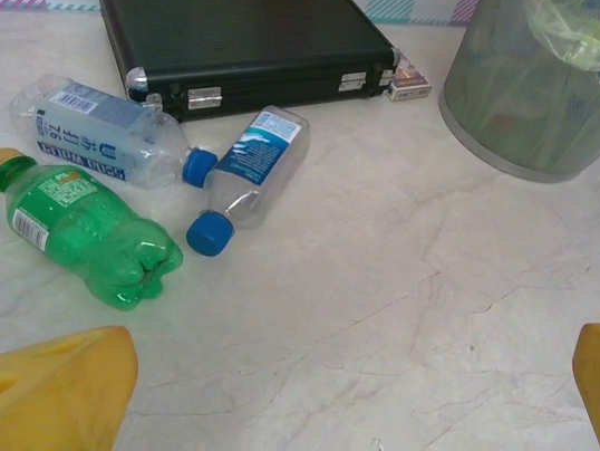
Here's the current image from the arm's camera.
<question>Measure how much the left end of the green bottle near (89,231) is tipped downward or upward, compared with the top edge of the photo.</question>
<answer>39 deg upward</answer>
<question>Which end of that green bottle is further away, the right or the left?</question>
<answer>The left end</answer>
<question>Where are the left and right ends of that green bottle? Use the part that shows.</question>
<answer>(6,163) and (161,290)</answer>
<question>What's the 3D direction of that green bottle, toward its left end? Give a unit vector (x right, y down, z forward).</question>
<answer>[-0.79, -0.60, 0.14]</answer>
